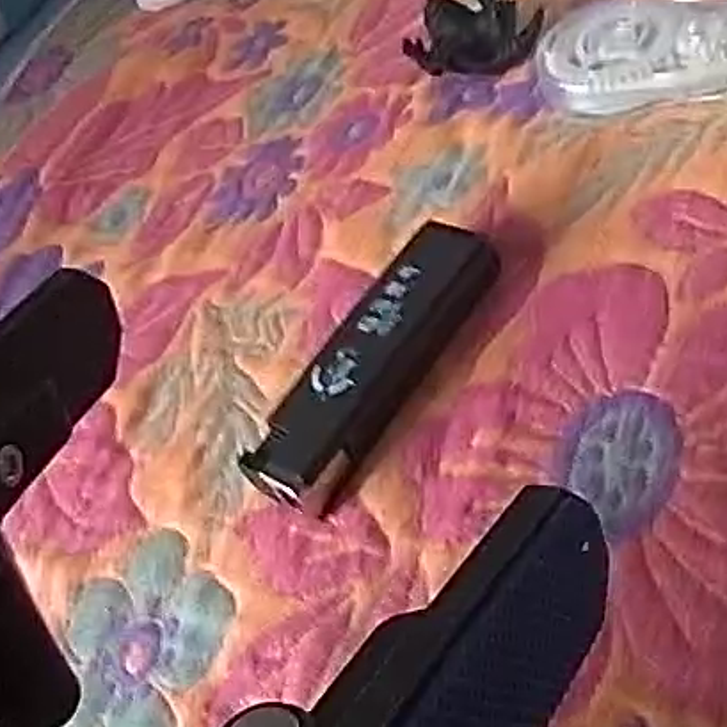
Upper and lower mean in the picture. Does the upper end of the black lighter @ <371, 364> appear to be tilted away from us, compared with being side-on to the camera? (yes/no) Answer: yes
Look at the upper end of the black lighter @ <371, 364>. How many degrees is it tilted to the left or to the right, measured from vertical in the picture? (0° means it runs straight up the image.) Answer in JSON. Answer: {"direction": "right", "degrees": 37}
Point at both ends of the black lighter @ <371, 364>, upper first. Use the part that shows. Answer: <478, 228> and <272, 503>
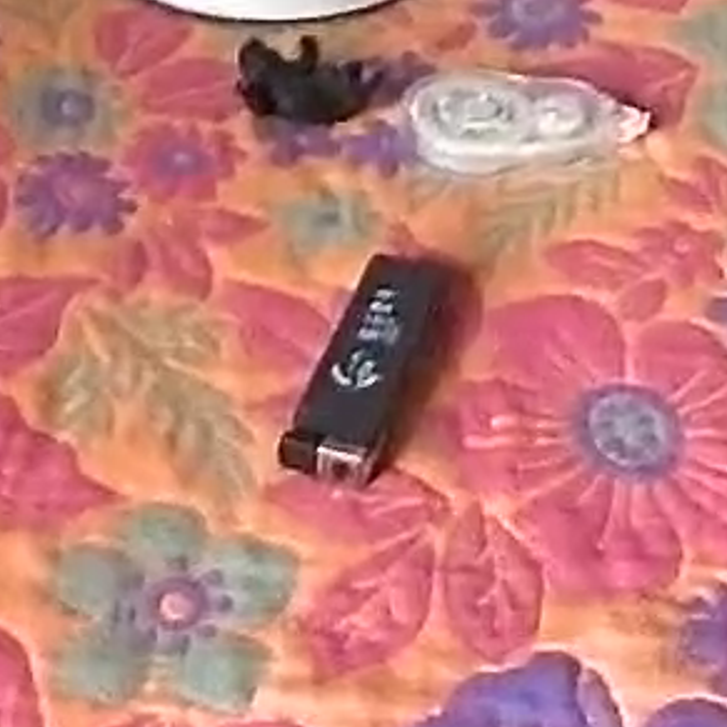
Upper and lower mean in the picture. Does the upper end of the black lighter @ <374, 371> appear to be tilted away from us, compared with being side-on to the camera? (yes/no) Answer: yes
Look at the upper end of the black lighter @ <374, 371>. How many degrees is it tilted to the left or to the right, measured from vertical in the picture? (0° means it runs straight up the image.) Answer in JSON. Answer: {"direction": "right", "degrees": 25}
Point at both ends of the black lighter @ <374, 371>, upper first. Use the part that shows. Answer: <428, 257> and <319, 485>
